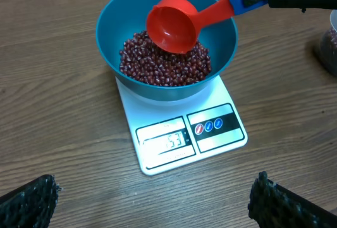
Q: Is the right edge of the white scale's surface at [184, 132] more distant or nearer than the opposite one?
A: More distant
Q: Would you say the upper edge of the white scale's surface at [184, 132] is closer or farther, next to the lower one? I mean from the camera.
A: Farther
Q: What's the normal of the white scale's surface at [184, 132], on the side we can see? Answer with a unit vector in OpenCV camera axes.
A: (0.11, -0.32, -0.94)
